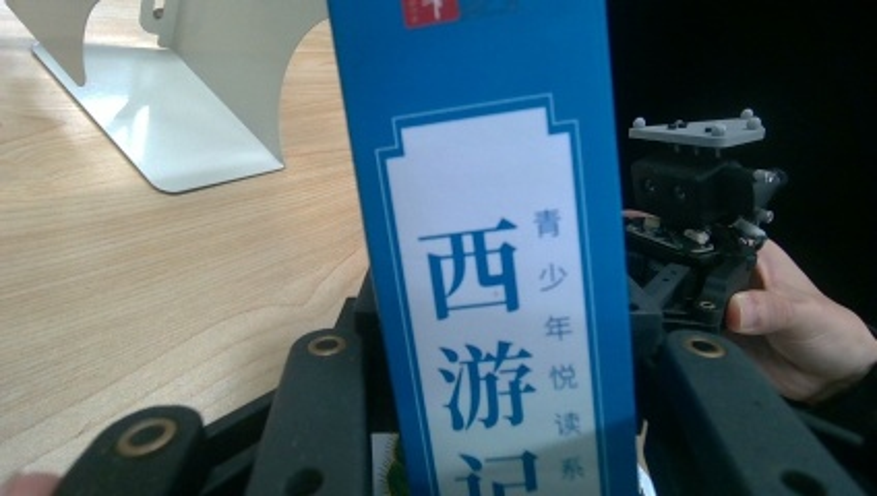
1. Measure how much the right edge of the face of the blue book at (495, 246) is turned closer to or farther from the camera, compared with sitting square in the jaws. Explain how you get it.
Normal (right, down, forward): (-0.08, 0.24, -0.97)
Line between the fingertips: (1.00, 0.00, 0.00)
Result: closer by 4 degrees
